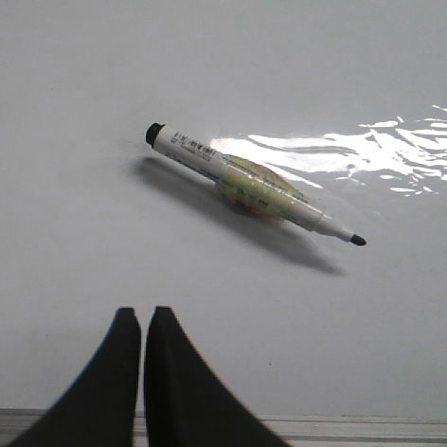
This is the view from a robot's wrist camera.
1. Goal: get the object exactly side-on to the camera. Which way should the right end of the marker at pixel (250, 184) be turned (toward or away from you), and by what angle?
turn it away from me by 1°
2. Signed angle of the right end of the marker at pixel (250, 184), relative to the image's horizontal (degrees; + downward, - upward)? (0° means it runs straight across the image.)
28
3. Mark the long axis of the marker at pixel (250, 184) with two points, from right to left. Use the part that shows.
(364, 245) and (148, 129)
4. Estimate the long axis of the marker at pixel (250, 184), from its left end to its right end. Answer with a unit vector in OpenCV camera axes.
[0.87, 0.50, -0.03]
